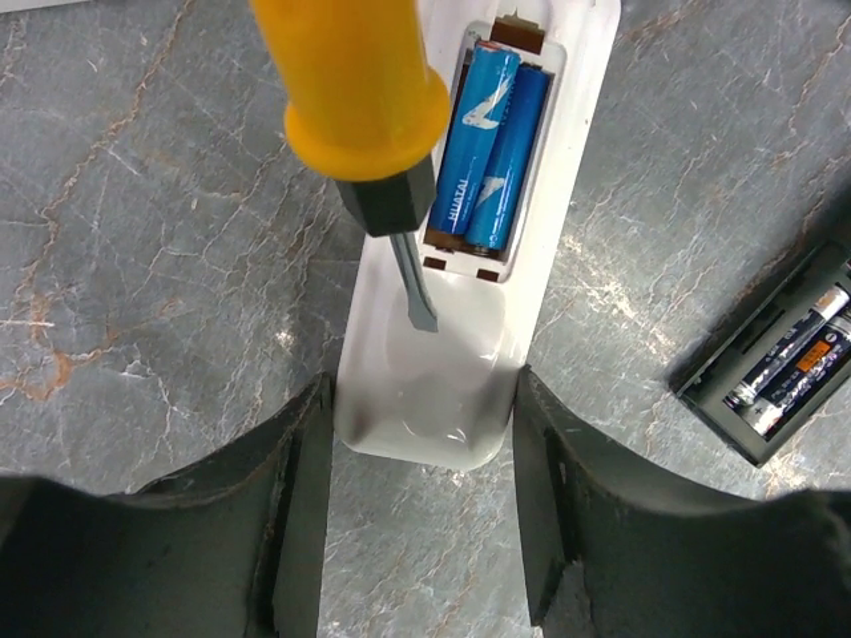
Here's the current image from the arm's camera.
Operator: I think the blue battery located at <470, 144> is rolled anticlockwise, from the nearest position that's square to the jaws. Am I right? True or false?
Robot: false
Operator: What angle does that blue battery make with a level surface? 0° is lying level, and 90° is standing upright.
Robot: 2°
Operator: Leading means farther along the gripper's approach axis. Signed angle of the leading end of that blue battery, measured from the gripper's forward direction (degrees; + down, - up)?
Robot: -53
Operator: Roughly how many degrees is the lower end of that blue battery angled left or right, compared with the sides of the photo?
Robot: left by 17°
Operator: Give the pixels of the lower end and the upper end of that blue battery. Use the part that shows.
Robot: <444, 232> and <500, 47>
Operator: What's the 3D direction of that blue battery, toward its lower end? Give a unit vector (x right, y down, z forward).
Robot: x=-0.28, y=0.94, z=0.21
